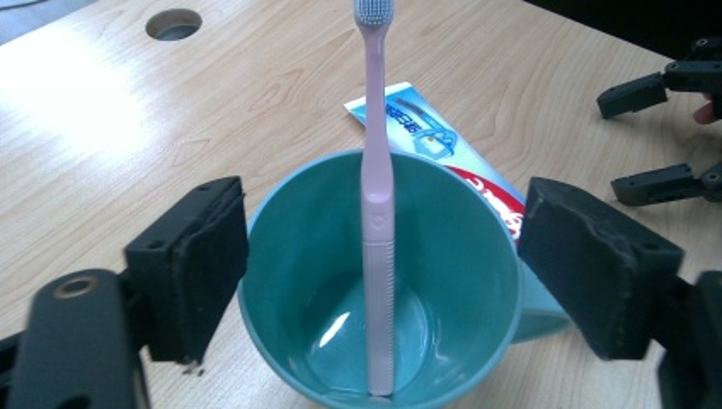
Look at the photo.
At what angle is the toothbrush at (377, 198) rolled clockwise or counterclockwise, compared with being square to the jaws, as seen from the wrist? Counterclockwise by 2°.
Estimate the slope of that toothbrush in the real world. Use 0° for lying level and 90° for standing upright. 52°.
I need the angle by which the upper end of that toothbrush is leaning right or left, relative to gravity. Left by 12°.
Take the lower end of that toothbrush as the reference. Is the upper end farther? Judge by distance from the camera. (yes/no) No.
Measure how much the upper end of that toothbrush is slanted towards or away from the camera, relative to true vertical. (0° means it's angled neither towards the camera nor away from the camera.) Away from the camera by 37°.
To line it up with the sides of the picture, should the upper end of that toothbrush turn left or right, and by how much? Turn it right by 1°.
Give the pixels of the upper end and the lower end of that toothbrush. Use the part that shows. (375, 0) and (379, 394)
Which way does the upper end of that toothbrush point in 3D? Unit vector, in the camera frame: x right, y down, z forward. (-0.03, -0.93, -0.36)
